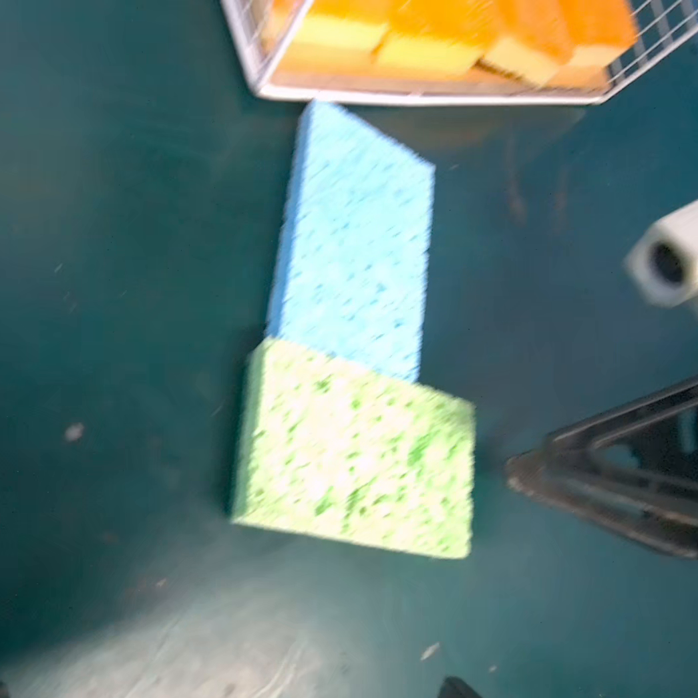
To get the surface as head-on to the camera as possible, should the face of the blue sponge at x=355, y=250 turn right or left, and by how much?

Turn it left by 42°

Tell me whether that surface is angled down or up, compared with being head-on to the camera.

Up

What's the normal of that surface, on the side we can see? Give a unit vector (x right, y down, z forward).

(0.62, -0.24, -0.75)

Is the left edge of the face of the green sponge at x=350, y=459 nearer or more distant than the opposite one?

Nearer

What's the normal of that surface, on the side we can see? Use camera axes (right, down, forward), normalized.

(0.62, -0.27, -0.74)

